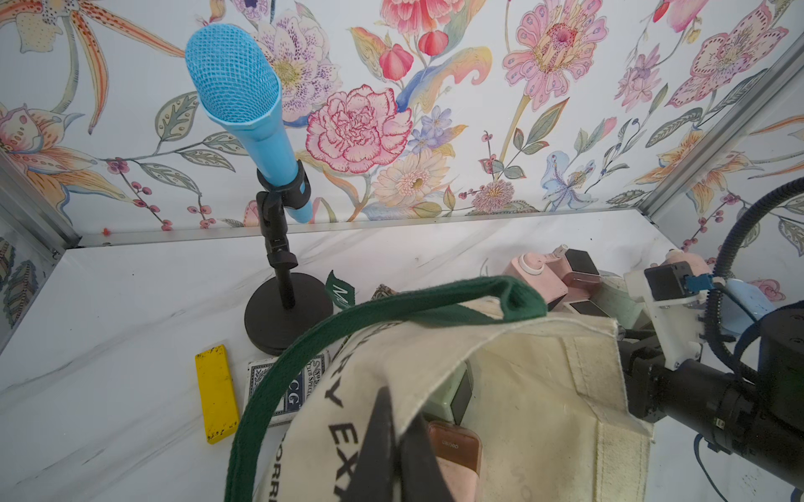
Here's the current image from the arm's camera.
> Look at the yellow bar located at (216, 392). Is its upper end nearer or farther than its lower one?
Farther.
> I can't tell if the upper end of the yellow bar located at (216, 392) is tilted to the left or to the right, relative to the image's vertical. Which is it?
Left.
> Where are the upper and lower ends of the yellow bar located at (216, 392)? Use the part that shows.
(208, 348) and (225, 438)
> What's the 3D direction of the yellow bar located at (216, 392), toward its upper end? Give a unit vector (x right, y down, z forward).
[-0.52, -0.70, 0.49]
